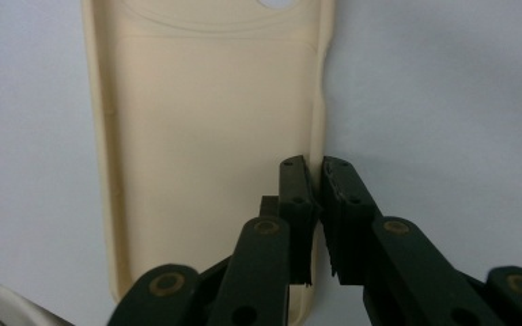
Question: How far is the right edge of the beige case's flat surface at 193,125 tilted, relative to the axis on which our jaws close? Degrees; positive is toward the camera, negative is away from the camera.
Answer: 4

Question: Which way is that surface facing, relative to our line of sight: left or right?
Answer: left

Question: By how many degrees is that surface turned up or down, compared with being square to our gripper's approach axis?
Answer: up by 5 degrees

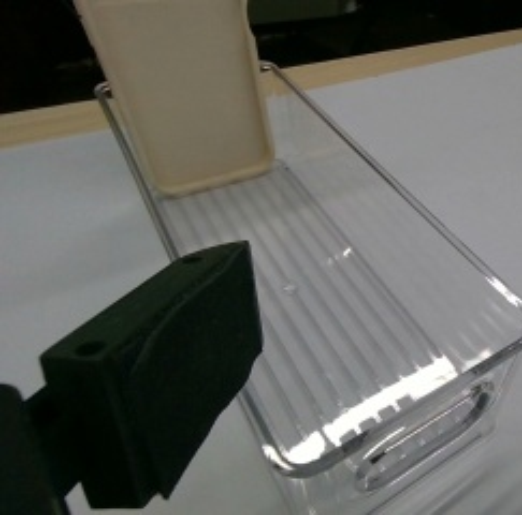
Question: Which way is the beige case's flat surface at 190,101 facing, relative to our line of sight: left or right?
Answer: right

